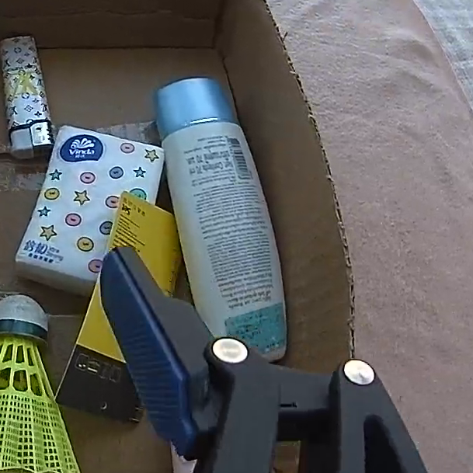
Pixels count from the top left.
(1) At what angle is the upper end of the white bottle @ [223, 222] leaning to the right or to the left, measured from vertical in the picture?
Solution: 15 degrees left
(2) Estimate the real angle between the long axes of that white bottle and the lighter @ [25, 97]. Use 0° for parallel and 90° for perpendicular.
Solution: 4 degrees
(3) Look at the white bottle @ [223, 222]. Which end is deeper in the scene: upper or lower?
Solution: Upper
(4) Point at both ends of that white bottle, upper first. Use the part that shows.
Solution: [176, 80] and [255, 367]
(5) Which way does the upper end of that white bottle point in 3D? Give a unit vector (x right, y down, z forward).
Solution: x=-0.29, y=-0.93, z=0.22
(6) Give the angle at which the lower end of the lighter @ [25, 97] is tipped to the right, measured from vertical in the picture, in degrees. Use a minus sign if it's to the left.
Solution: 7
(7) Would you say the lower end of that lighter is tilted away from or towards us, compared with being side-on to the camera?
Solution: Towards
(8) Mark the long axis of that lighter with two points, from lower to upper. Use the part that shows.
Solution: [32, 158] and [18, 36]
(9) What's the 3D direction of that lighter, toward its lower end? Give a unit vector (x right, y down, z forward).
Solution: x=0.26, y=0.92, z=-0.28
